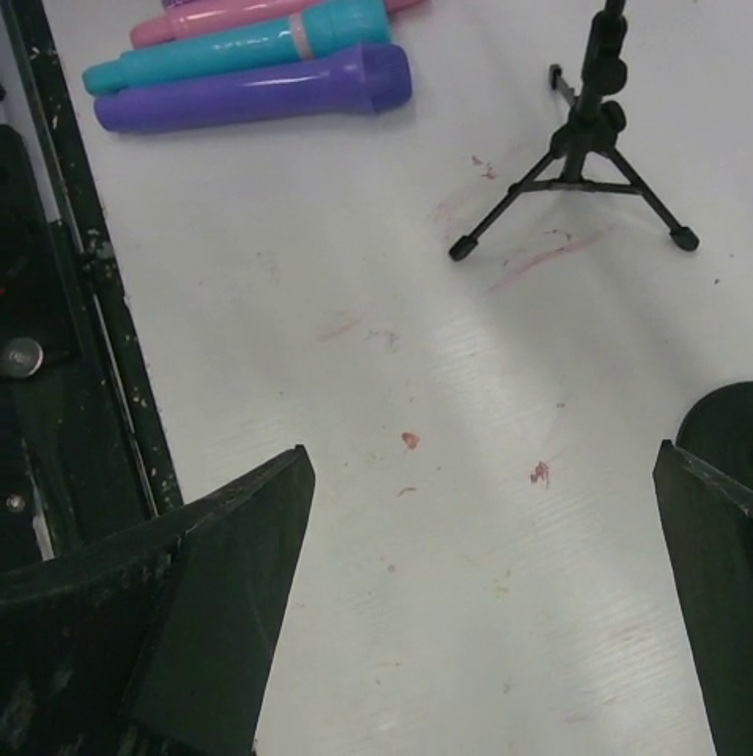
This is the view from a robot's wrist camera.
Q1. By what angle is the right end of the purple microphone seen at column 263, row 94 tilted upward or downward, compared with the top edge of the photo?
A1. up by 8 deg

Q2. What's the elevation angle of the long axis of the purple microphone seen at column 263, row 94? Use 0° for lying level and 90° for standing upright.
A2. 4 deg

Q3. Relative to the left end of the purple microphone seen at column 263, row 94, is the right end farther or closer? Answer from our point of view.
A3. closer

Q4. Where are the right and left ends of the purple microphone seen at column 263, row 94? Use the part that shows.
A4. column 410, row 73 and column 97, row 117

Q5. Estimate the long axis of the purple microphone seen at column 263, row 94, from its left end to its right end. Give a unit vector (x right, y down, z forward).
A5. (0.96, -0.11, -0.24)

